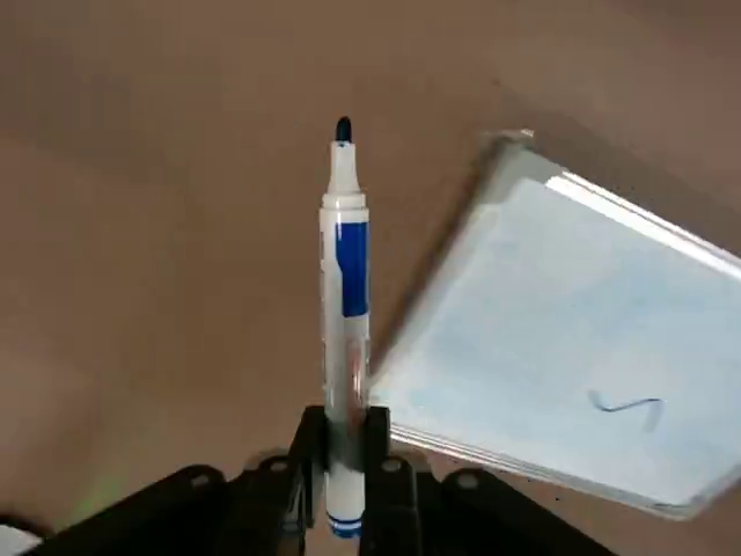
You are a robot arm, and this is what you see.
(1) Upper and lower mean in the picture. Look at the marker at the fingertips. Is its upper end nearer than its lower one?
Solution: yes
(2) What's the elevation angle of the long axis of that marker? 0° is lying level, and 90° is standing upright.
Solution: 18 degrees
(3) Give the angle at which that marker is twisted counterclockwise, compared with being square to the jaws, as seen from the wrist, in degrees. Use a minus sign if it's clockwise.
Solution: -1
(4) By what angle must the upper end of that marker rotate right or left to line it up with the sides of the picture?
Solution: 0 degrees
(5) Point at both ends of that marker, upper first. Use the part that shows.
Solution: <344, 117> and <345, 537>
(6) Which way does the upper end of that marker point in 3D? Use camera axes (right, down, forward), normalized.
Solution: [0.01, -0.98, -0.19]
